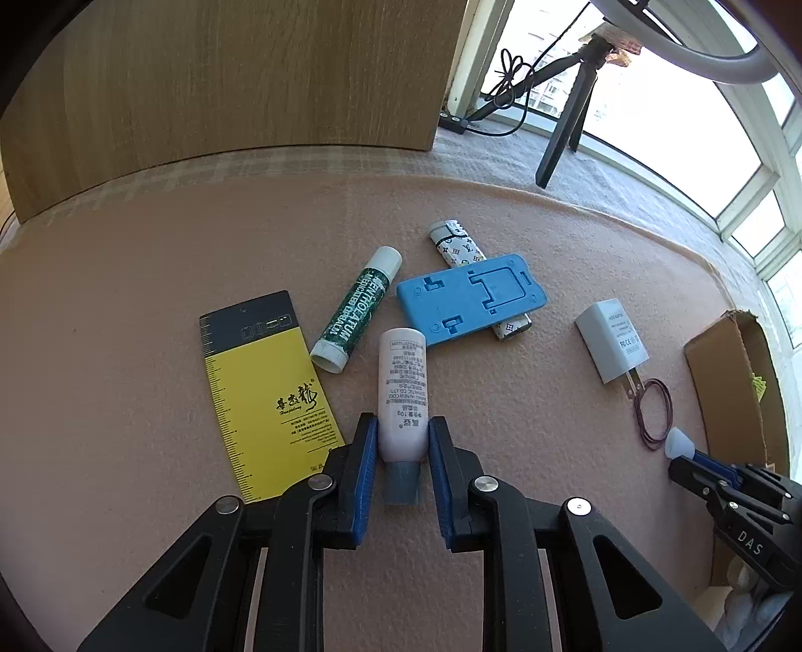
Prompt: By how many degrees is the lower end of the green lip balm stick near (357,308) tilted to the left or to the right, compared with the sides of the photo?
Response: 31° left.

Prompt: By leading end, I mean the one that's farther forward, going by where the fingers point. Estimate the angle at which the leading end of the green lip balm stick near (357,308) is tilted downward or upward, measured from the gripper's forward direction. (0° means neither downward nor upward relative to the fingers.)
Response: 43° up.

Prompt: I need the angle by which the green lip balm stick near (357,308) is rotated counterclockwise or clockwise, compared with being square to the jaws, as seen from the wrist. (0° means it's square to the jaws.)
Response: 30° CW.

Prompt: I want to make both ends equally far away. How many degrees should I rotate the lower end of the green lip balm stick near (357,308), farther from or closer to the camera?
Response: Turn it 33° farther from the camera.

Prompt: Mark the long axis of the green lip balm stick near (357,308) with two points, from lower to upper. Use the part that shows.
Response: (321,369) and (394,248)

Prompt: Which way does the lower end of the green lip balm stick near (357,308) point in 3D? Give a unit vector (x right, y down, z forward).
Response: x=-0.37, y=0.76, z=-0.53

